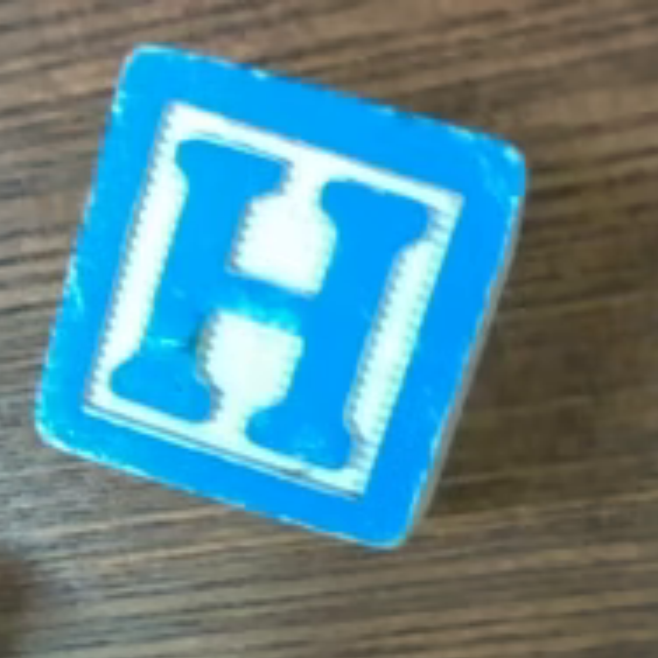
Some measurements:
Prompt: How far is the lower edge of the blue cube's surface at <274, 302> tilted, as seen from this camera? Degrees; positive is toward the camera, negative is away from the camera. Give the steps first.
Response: Normal (right, down, forward): x=-0.15, y=-0.09, z=-0.98
Result: 6

